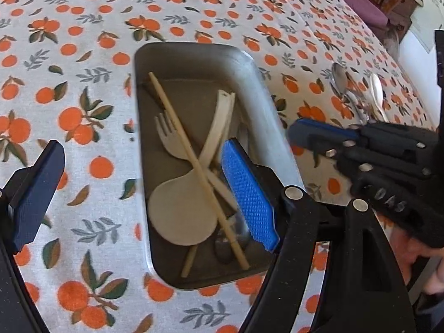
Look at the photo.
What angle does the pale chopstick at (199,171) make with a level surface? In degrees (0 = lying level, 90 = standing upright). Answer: 4 degrees
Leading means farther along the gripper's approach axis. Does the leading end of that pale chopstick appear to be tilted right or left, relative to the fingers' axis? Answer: left
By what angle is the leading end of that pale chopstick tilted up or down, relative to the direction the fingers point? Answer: up by 38 degrees
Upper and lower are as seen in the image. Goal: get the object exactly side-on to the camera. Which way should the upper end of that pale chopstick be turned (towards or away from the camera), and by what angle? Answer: turn it towards the camera by 10 degrees
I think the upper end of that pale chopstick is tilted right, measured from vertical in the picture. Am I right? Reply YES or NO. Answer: NO
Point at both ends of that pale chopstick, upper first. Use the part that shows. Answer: (151,71) and (245,269)
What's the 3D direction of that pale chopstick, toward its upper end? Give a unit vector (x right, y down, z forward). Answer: (-0.46, -0.88, 0.13)
